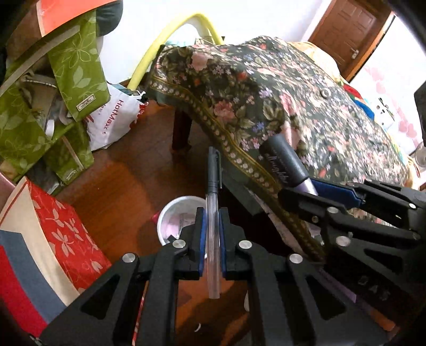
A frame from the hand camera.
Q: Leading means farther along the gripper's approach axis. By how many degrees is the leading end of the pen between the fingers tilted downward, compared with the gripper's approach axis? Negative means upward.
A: -48
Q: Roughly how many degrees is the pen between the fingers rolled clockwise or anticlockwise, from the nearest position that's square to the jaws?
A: 1 degree anticlockwise
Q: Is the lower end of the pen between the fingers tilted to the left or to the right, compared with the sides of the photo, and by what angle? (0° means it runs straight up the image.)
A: 1 degree right
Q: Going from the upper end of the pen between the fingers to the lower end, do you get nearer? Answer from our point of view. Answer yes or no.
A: Yes
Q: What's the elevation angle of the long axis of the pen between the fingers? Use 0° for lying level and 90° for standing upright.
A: 0 degrees
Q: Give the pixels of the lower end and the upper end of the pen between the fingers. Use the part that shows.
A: (213, 299) and (212, 146)
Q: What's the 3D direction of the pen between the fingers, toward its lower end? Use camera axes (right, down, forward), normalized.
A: [0.01, 0.89, -0.45]
